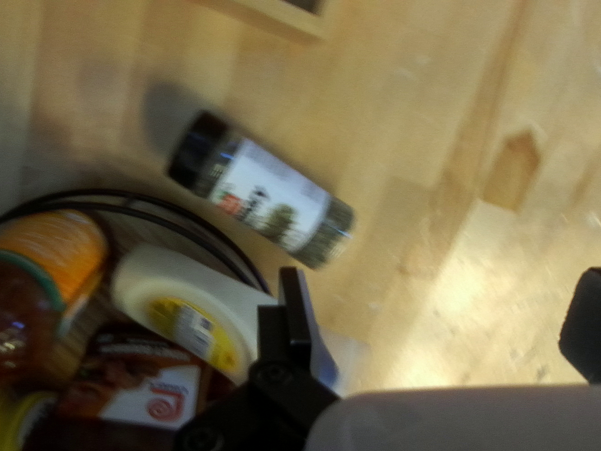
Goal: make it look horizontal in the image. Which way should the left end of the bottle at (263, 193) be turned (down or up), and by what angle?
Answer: turn it down by 34 deg
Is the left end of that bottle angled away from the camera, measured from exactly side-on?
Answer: no
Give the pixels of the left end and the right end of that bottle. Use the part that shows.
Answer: (181, 139) and (344, 246)
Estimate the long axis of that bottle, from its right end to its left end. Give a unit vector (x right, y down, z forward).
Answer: x=-0.81, y=-0.54, z=-0.25
